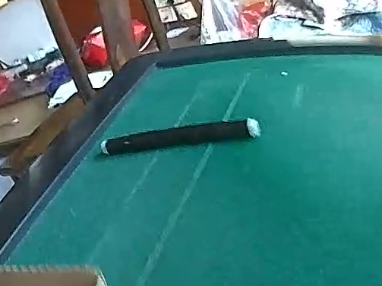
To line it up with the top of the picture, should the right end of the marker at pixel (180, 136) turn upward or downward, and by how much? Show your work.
Ends: right (260, 128); left (100, 149)
Result: turn it 8° down
